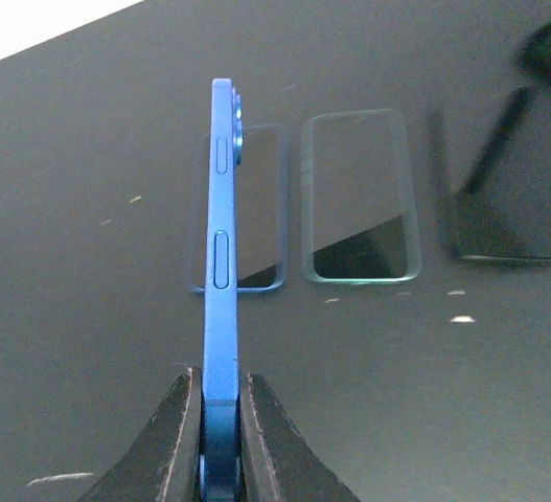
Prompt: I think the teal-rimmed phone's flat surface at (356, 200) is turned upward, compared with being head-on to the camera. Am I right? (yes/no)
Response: yes

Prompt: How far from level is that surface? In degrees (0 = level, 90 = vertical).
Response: 1 degree

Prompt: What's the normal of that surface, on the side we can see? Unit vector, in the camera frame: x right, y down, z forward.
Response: x=-0.08, y=-0.43, z=-0.90

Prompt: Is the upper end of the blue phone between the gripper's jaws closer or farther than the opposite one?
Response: farther

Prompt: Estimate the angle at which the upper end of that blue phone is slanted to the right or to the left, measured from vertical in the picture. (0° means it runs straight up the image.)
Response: 1 degree right

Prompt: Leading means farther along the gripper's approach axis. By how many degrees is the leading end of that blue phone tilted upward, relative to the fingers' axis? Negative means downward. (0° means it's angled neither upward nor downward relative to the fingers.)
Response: 32

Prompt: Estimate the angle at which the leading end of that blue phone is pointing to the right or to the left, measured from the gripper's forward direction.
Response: 1 degree right

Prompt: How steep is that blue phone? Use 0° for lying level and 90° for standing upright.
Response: 6 degrees

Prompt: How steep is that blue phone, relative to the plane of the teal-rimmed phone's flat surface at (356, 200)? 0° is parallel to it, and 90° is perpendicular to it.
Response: 7 degrees

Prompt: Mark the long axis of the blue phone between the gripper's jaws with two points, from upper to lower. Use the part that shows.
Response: (226, 78) and (218, 501)

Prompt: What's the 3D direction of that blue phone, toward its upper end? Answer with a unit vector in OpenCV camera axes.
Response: x=-0.05, y=-0.84, z=0.54

